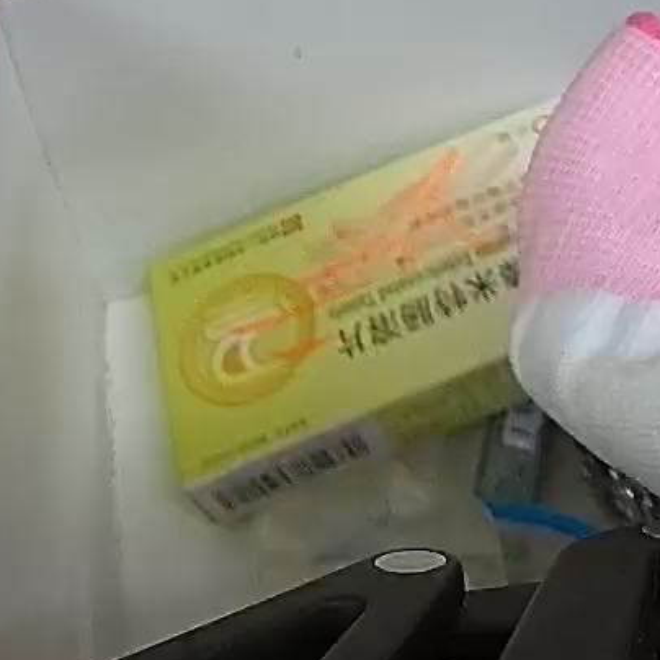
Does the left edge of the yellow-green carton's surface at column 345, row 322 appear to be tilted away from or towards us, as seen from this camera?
away
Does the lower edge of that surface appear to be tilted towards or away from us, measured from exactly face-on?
towards
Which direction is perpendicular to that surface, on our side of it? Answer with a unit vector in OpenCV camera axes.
x=-0.36, y=-0.52, z=-0.78
